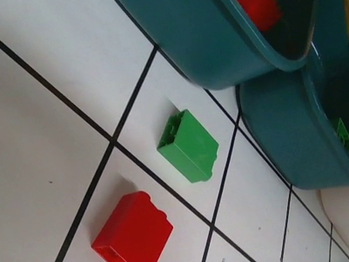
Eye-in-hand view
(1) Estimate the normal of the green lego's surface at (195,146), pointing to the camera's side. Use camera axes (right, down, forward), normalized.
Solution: x=0.72, y=-0.29, z=-0.63
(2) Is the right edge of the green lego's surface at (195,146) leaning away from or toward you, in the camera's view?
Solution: away from me
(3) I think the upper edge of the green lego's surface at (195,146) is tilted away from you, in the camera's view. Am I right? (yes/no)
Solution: yes
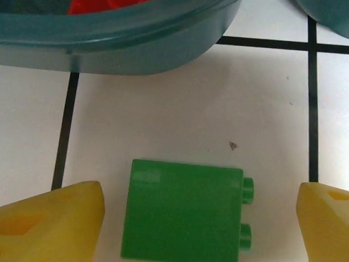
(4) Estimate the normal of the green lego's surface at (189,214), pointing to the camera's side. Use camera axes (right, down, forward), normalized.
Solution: x=-0.08, y=-0.05, z=-1.00
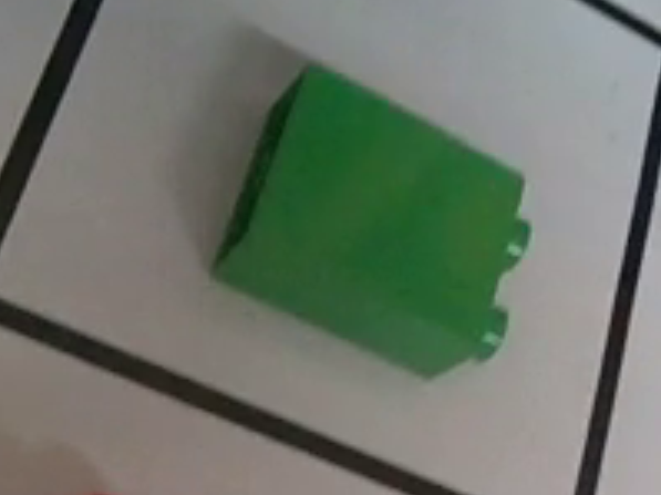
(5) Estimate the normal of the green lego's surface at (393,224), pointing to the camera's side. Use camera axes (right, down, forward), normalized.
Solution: x=0.39, y=-0.33, z=-0.86
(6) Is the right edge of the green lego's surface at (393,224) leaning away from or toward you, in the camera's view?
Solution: away from me
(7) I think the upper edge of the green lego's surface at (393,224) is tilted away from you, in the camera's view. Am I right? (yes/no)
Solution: yes
